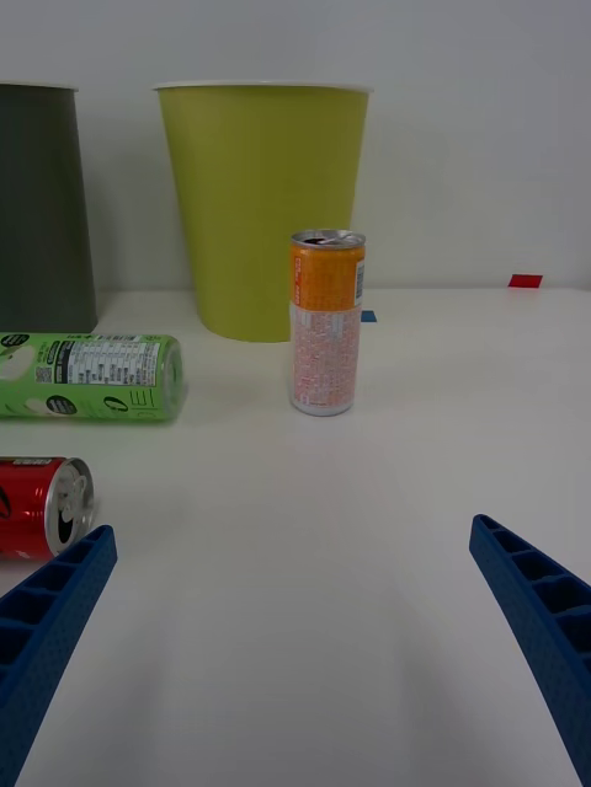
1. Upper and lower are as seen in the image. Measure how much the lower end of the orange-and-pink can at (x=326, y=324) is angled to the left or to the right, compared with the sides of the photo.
3° left
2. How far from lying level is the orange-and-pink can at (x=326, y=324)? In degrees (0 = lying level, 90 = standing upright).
89°
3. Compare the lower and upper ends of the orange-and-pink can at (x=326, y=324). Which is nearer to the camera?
Upper
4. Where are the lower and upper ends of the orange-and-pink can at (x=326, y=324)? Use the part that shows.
(x=321, y=414) and (x=331, y=229)
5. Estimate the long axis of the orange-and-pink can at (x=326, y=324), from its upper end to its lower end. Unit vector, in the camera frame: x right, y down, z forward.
x=-0.01, y=0.85, z=0.52
